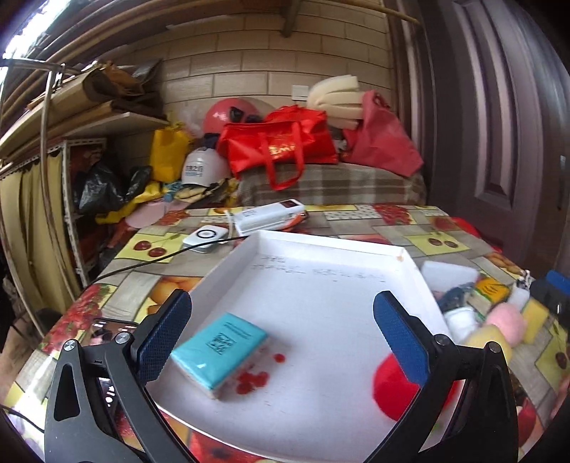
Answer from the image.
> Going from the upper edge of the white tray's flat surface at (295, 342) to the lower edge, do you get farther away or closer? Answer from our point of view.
Closer
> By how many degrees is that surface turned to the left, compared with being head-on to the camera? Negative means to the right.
-5
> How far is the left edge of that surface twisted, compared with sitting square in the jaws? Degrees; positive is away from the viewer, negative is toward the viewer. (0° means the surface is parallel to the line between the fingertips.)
-1
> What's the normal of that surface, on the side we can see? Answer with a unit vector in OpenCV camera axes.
x=0.03, y=-0.93, z=-0.36
